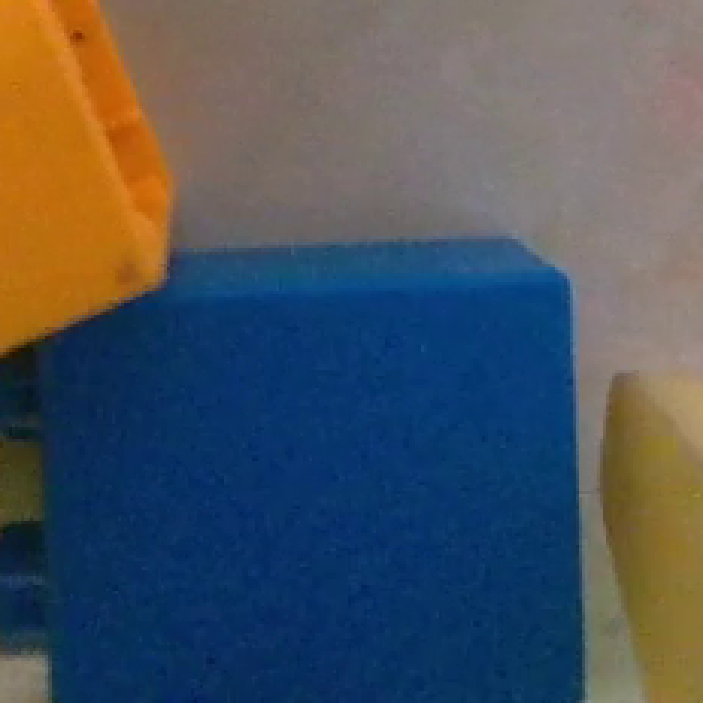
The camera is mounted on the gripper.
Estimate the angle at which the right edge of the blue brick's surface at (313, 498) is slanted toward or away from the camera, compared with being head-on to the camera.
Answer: away by 4 degrees
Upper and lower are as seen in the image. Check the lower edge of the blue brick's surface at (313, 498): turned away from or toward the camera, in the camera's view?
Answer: away
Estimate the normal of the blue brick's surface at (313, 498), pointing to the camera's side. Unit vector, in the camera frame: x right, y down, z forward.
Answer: (0.10, 0.27, -0.96)
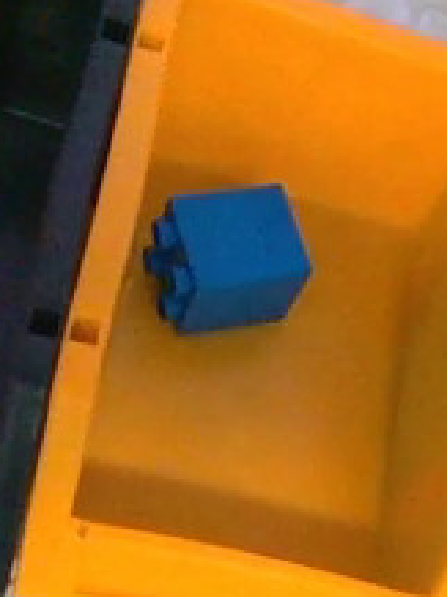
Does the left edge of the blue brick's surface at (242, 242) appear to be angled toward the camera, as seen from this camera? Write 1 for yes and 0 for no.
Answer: 1
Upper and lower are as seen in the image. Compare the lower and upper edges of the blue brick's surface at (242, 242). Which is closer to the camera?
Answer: lower
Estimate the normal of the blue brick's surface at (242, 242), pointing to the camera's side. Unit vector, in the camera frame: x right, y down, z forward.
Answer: (0.23, -0.46, -0.85)
